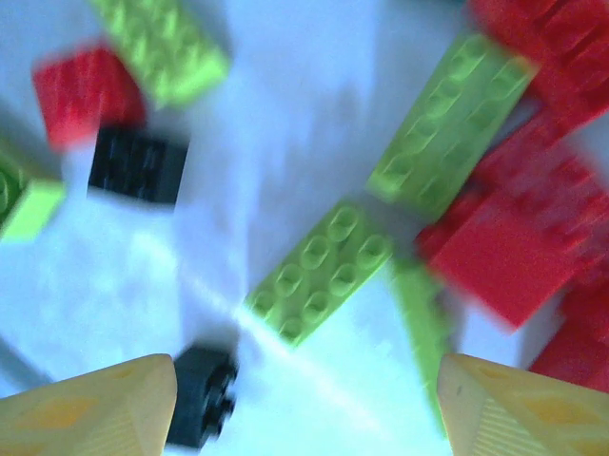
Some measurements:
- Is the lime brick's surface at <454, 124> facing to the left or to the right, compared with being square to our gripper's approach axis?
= Left.
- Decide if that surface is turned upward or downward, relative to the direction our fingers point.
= Up.
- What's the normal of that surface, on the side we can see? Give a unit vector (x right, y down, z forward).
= [-0.13, 0.05, -0.99]
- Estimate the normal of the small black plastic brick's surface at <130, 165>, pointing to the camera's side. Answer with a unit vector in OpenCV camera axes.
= [-0.12, 0.05, -0.99]
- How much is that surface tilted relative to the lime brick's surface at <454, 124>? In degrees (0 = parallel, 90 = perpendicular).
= 1 deg.
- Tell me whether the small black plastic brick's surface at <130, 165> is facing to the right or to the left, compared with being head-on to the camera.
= Left.
